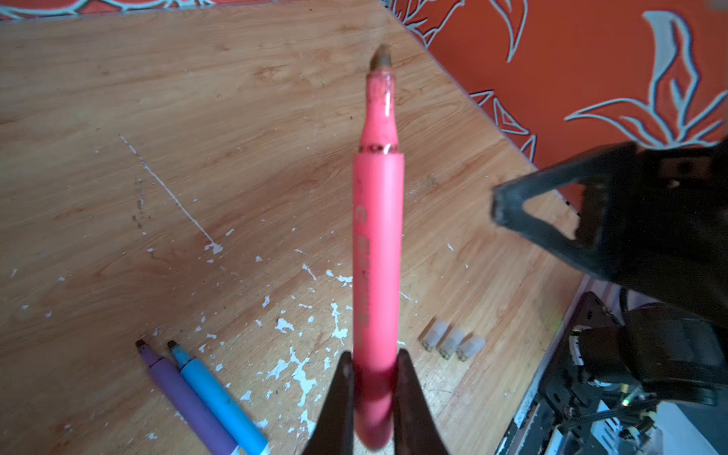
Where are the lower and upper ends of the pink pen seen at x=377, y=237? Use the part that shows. x=373, y=448 and x=381, y=44
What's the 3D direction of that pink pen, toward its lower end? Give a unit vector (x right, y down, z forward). x=-0.01, y=0.98, z=0.21
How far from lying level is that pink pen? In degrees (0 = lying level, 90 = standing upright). 35 deg
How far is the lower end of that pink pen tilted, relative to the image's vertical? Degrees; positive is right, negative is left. -1
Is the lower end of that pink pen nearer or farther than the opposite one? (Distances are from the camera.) farther
